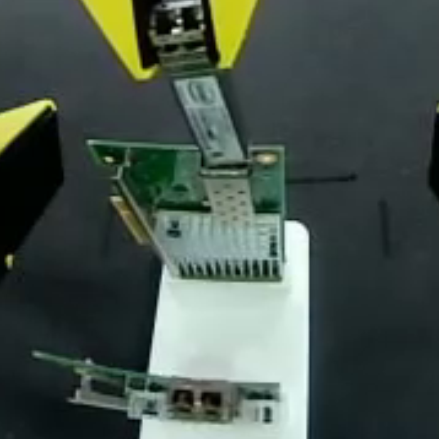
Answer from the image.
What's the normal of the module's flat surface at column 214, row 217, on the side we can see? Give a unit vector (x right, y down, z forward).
x=-0.06, y=0.90, z=-0.43
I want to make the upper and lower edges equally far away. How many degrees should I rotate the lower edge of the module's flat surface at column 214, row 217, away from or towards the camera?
turn it towards the camera by 64°
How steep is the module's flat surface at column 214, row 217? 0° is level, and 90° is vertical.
87°
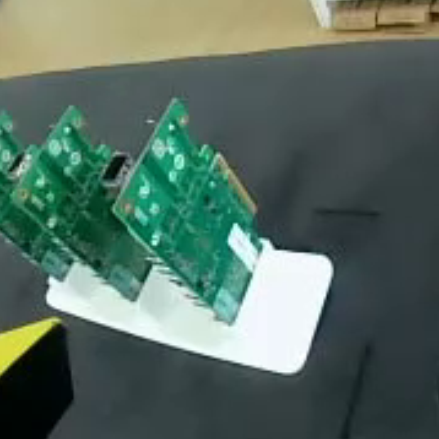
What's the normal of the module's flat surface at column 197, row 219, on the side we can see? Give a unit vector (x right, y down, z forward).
x=0.84, y=0.07, z=-0.54
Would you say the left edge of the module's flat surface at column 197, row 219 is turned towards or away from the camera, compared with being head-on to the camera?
towards the camera
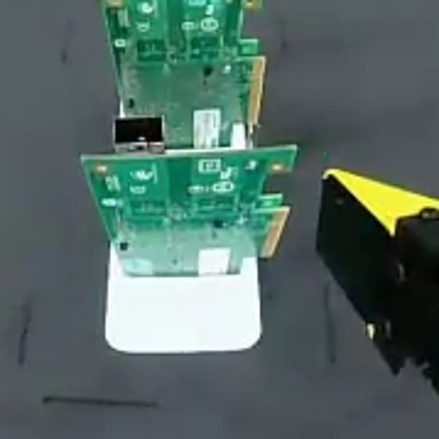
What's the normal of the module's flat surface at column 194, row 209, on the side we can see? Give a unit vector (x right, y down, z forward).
x=0.04, y=0.92, z=-0.39
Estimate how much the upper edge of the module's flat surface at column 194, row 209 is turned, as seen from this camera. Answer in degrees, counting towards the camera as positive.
66
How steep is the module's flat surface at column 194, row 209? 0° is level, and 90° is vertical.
89°
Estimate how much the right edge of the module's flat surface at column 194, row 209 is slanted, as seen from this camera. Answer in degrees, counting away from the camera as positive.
3
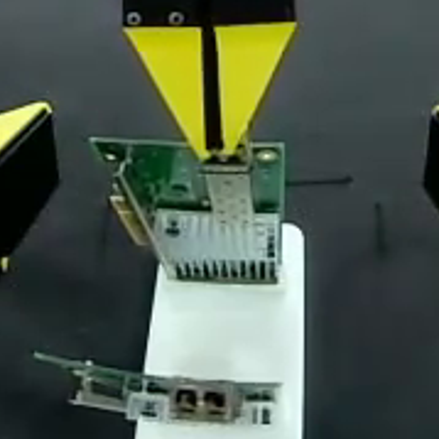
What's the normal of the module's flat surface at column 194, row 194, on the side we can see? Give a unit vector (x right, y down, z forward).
x=-0.15, y=0.84, z=-0.52
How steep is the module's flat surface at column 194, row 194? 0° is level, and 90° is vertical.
81°
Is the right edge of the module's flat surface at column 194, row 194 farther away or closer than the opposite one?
closer
